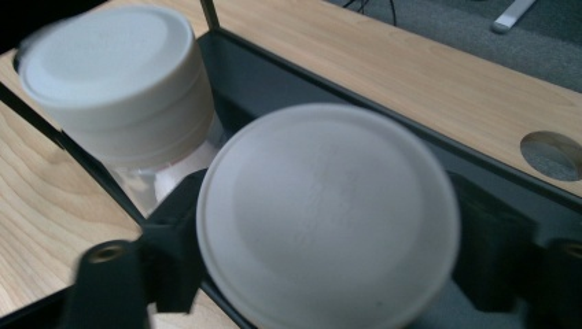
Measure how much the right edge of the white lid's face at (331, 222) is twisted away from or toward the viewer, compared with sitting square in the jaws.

3° toward the viewer.

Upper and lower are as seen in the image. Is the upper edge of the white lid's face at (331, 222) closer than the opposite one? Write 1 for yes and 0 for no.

0

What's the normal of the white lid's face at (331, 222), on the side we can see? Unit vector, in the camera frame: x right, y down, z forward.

[-0.04, -0.53, -0.85]

